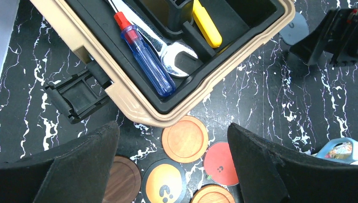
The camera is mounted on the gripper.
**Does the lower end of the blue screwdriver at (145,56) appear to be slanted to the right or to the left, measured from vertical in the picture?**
Right.

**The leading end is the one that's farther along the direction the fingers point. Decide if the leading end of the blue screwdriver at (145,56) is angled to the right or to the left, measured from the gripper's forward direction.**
Left.

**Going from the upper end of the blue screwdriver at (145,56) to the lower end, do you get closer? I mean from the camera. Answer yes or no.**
Yes.

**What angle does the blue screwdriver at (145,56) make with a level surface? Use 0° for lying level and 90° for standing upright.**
1 deg.

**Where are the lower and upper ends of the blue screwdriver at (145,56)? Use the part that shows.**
(170,94) and (116,12)

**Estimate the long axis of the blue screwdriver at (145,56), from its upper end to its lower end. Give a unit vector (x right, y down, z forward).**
[0.55, 0.83, -0.08]

